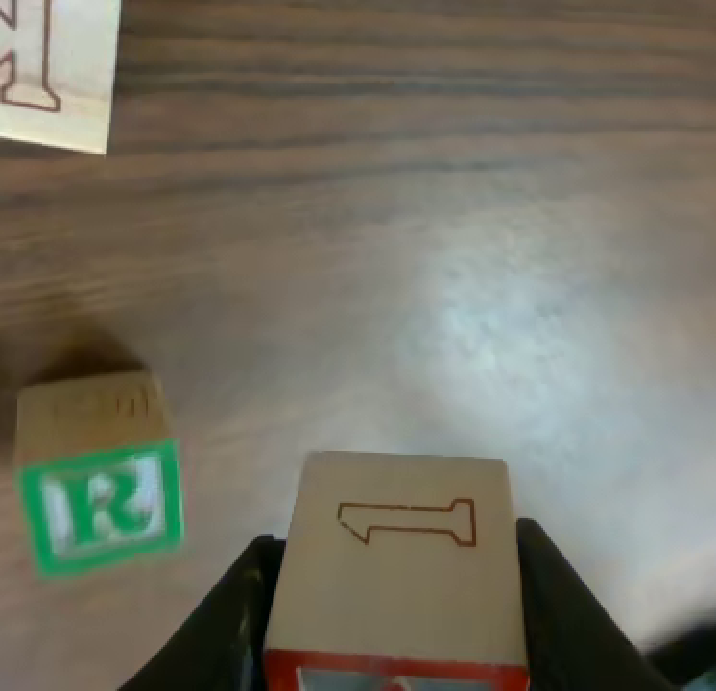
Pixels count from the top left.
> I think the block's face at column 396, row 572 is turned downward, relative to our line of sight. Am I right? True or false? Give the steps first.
Normal (right, down, forward): (-0.04, -0.81, -0.58)
Result: false
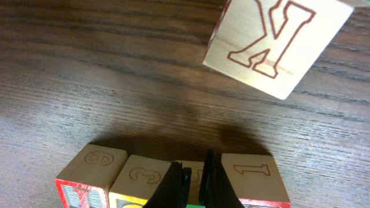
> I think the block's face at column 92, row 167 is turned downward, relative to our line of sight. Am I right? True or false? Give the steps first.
Normal (right, down, forward): (0.08, -0.85, -0.53)
Result: false
